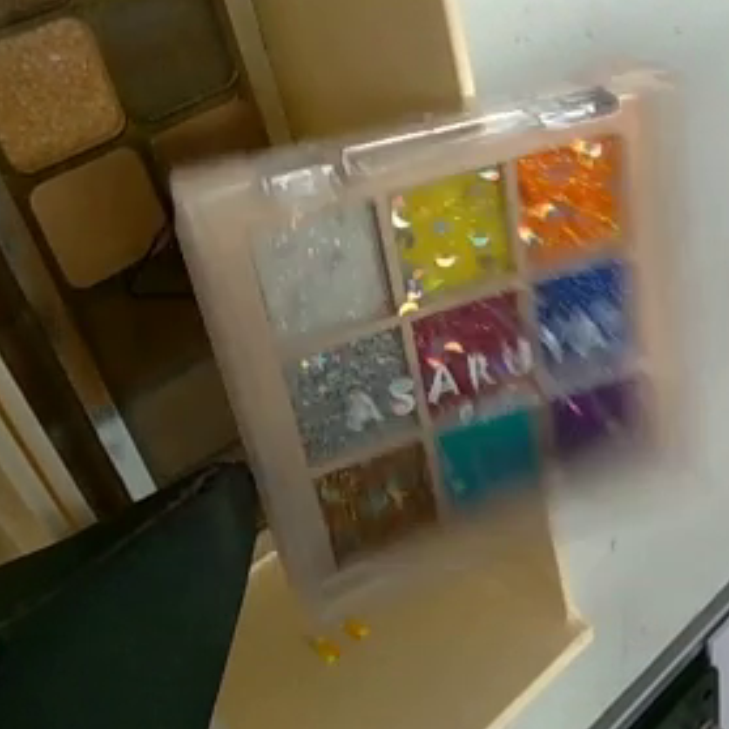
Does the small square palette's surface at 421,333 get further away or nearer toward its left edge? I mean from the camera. nearer
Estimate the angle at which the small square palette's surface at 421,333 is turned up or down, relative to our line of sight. 19° down
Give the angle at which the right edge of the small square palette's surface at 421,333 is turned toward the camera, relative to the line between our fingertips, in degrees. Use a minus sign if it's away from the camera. -27
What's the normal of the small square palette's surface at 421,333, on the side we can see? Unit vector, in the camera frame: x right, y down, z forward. [0.30, 0.34, -0.89]
